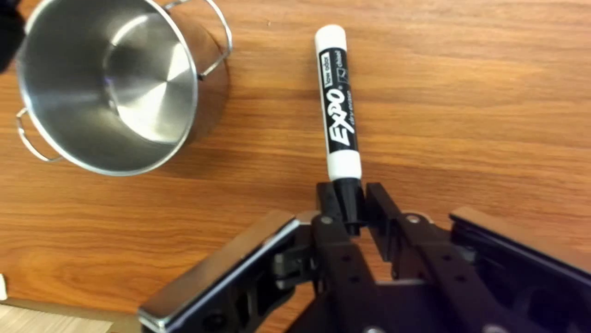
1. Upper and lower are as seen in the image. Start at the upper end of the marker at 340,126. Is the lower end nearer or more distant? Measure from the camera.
nearer
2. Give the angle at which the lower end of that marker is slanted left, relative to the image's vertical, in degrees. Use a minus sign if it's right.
-6
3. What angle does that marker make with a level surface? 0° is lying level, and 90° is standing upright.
33°
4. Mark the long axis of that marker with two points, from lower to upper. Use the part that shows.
351,222 and 330,24
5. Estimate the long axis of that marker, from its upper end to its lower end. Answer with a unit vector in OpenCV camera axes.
(0.06, 0.95, -0.30)
